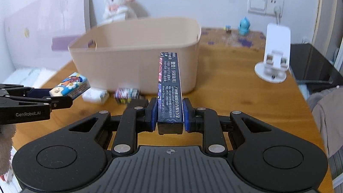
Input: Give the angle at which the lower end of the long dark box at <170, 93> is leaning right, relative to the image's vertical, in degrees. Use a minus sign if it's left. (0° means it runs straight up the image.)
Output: 2
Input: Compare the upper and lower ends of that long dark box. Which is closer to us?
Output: The lower end
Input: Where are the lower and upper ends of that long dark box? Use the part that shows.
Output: <172, 134> and <168, 52>
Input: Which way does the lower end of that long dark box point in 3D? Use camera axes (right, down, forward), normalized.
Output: [0.03, 0.73, -0.68]
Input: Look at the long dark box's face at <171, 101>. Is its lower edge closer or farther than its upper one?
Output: Closer
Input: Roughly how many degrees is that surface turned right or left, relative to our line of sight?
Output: Left by 2 degrees
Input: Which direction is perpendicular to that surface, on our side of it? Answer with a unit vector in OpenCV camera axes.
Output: [-0.02, -0.69, -0.73]
